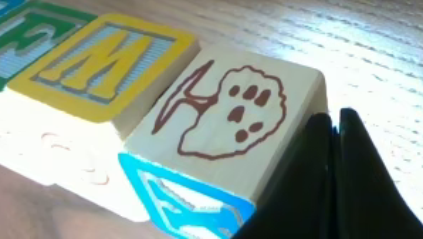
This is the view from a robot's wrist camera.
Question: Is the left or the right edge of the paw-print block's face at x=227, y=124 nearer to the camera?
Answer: Right

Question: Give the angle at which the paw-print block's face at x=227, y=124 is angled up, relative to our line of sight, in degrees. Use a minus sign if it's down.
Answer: 39

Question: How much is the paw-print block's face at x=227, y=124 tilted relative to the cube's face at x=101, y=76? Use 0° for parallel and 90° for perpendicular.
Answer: 5°

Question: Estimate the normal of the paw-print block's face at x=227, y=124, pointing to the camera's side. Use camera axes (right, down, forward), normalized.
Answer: (-0.24, -0.62, -0.74)

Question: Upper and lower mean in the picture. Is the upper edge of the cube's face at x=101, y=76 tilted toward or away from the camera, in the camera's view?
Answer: Away

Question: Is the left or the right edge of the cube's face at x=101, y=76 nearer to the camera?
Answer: Right

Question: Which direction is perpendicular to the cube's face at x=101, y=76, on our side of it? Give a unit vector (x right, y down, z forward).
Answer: (-0.22, -0.69, -0.69)

